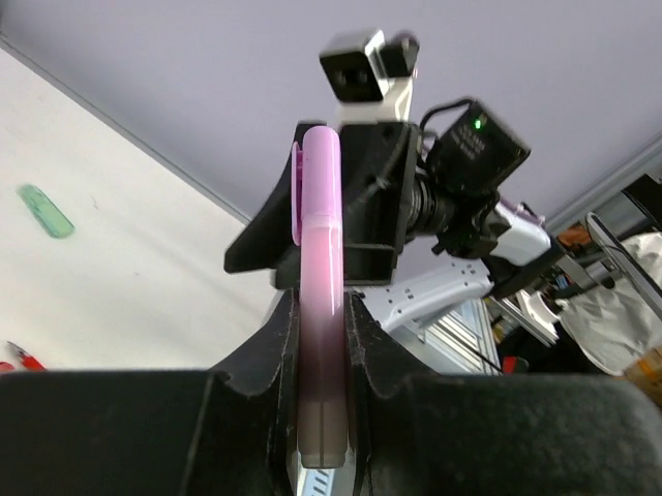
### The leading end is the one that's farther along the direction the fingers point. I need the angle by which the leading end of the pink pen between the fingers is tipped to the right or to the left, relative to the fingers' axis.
to the left by 3°

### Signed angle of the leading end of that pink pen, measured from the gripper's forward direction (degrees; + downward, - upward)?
-16

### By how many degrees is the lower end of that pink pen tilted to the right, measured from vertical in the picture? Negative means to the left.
2

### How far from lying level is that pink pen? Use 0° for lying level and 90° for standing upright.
19°

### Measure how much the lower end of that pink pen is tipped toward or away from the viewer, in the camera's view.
toward the viewer by 22°

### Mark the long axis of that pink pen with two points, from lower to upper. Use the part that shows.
column 326, row 467 and column 315, row 126

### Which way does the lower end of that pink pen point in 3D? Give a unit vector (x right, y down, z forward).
x=0.04, y=0.91, z=-0.42

